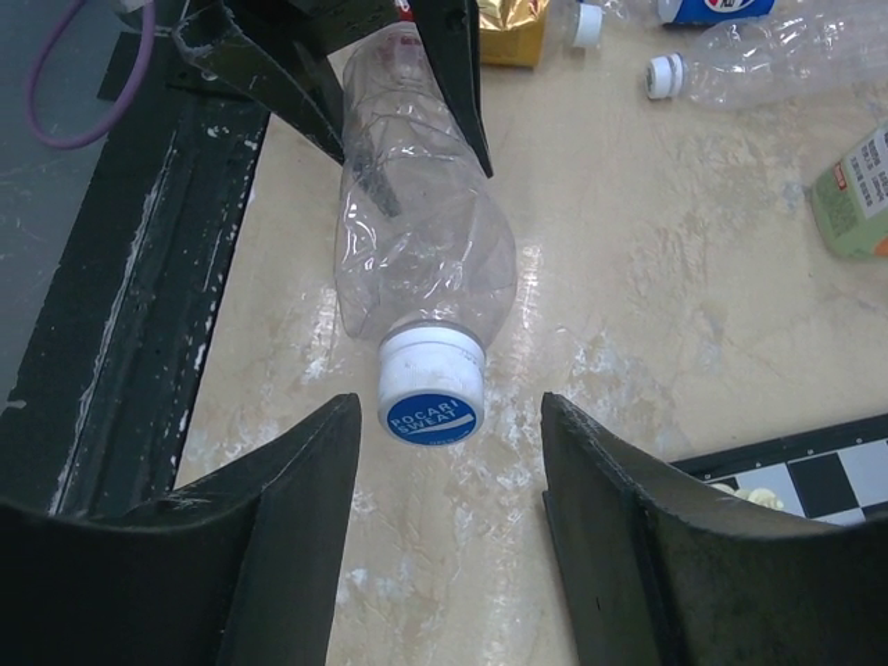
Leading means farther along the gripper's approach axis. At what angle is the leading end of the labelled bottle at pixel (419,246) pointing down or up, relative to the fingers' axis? 9° up
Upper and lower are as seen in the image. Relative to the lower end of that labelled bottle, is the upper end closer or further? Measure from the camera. further
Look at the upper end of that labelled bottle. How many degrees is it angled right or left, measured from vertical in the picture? 8° left
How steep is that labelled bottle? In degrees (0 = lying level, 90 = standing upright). 15°
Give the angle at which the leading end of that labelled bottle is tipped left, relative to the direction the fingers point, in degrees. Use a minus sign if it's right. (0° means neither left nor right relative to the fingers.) 8
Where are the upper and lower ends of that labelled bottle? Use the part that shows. (388,24) and (447,443)
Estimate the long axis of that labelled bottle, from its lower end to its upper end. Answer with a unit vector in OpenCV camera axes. x=-0.13, y=-0.84, z=0.53
